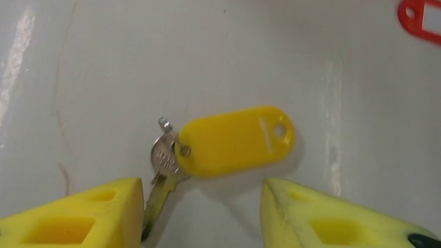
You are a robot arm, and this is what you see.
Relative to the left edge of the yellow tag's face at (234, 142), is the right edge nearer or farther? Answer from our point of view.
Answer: farther
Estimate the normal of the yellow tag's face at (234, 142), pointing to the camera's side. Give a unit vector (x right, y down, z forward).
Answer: (0.27, -0.14, -0.95)
